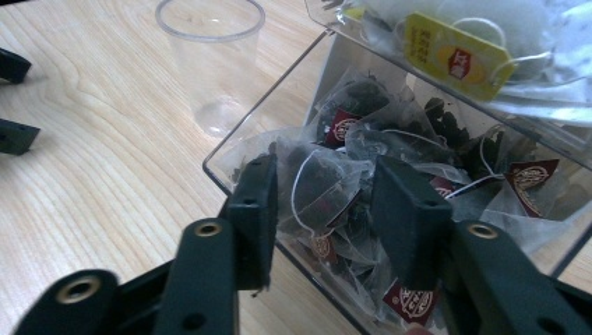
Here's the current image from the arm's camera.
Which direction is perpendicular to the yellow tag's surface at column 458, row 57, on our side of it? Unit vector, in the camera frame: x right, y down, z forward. (-0.68, 0.73, -0.10)
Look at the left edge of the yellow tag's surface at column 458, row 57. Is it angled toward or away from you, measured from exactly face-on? away from me
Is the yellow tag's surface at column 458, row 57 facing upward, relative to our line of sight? no
